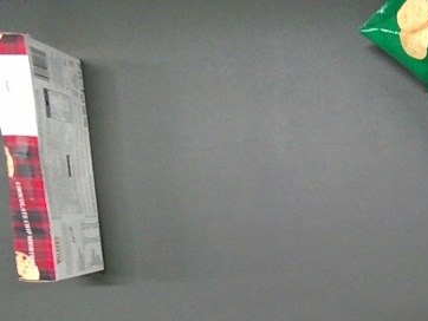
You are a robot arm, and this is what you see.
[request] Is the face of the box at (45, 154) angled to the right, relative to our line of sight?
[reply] yes
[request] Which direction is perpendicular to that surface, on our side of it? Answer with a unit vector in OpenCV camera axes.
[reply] x=0.94, y=-0.04, z=-0.34
